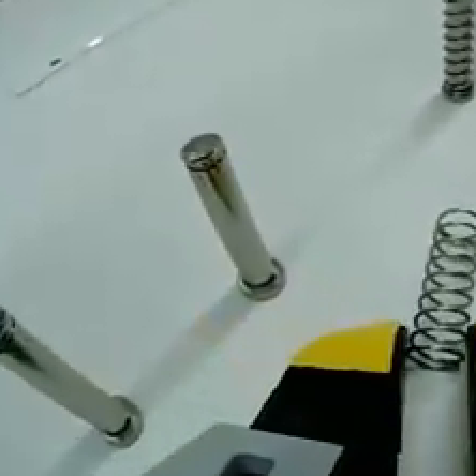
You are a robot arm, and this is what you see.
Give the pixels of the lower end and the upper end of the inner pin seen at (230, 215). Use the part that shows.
(269, 292) and (196, 136)
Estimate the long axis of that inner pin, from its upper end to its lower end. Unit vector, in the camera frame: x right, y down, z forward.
(0.31, 0.62, 0.72)
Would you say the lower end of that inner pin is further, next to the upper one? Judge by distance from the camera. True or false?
true
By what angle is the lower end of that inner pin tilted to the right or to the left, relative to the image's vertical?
25 degrees right
